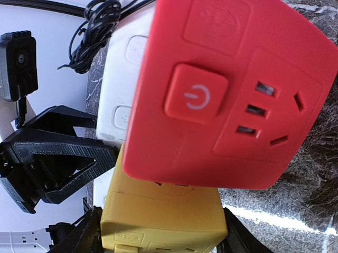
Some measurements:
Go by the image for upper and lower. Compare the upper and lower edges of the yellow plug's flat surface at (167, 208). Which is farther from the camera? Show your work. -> Normal (right, down, forward): (0.24, -0.77, -0.59)
Result: Upper.
